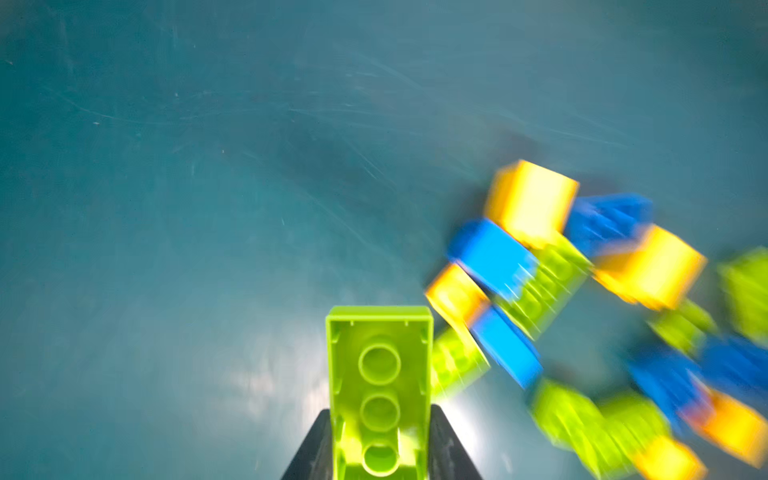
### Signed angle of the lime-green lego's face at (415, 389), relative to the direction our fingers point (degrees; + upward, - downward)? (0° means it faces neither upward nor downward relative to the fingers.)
22

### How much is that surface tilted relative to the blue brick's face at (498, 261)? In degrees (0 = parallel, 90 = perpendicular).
2 degrees.

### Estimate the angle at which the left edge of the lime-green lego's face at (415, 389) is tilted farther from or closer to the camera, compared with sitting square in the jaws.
1 degree farther.

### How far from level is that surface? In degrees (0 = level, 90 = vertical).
7 degrees.

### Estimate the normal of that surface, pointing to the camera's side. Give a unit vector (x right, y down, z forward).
x=0.00, y=0.00, z=-1.00

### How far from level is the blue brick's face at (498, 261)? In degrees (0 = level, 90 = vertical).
5 degrees.

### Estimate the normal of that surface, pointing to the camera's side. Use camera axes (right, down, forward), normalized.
x=0.03, y=0.02, z=-1.00

